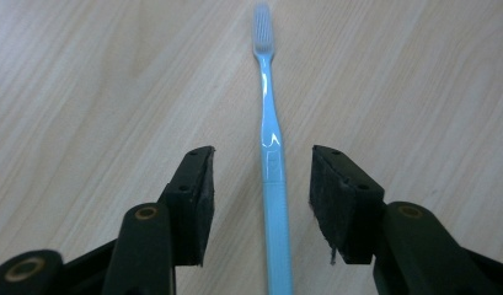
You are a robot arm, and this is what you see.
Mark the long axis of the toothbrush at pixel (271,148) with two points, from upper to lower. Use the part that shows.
(261,4) and (281,294)

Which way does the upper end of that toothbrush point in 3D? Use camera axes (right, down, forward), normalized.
[-0.06, -0.99, 0.14]

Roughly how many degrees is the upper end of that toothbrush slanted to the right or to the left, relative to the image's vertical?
Left by 4 deg.

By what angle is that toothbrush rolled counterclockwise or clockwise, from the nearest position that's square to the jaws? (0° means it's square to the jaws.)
CCW by 3 deg.

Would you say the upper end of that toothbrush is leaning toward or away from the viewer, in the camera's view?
Away.

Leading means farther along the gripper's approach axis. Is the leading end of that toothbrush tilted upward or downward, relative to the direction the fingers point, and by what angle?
Up by 64 deg.

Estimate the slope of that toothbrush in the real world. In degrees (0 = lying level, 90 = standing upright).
0 deg.

